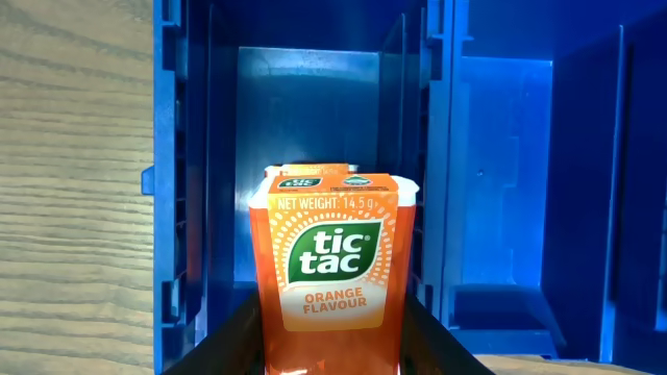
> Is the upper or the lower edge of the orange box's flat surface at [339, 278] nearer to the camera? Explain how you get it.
Normal (right, down, forward): x=0.07, y=0.19, z=-0.98
Result: upper
